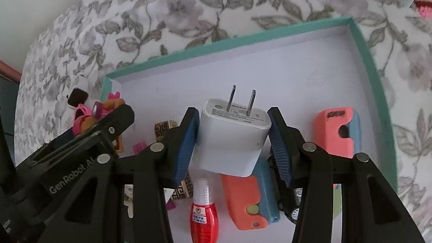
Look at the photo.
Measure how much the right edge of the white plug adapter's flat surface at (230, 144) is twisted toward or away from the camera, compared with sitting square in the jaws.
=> Toward by 3°
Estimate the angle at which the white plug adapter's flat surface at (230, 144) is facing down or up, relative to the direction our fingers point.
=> Up by 1°
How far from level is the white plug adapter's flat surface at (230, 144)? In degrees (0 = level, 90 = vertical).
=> 38°
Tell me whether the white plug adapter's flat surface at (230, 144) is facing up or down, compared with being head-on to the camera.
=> Down
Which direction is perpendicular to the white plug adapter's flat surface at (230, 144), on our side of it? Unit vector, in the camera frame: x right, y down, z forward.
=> (-0.13, 0.53, -0.84)
